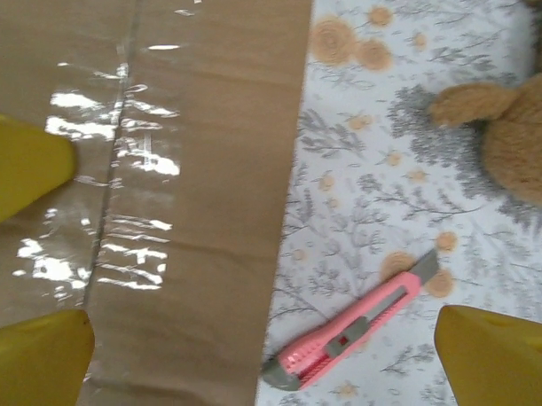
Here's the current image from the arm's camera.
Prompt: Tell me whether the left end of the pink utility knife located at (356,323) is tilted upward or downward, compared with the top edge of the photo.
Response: Down.

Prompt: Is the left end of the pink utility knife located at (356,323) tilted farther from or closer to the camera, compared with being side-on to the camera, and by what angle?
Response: Closer by 14 degrees.

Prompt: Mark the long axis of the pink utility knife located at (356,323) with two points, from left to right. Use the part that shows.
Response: (268,389) and (442,256)

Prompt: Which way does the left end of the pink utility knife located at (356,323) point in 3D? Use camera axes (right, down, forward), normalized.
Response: [-0.83, 0.52, -0.22]

